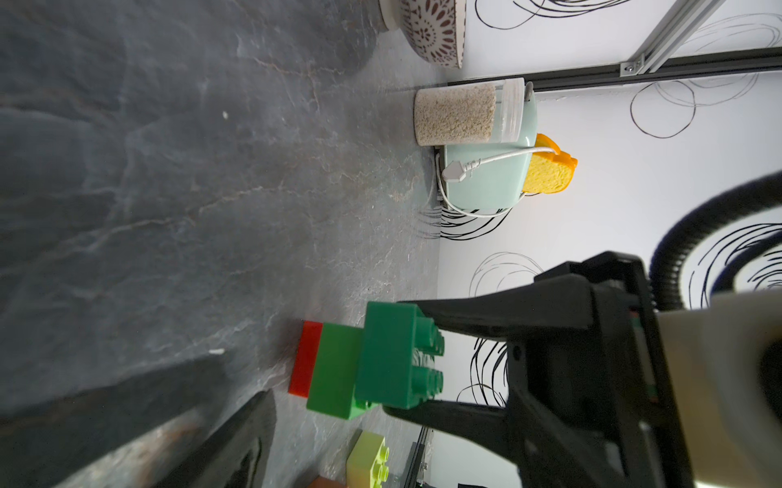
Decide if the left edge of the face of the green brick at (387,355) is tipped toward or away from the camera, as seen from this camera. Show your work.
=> Normal (right, down, forward): (-0.24, -0.40, -0.89)
Result: Away from the camera.
